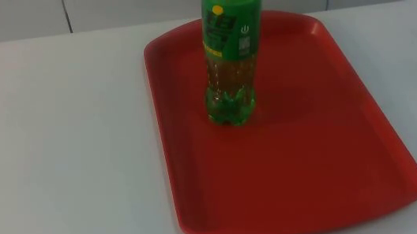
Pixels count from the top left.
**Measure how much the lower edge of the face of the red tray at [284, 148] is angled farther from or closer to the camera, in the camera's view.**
46° closer

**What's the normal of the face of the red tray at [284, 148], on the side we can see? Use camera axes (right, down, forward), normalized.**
(-0.03, -0.76, -0.65)

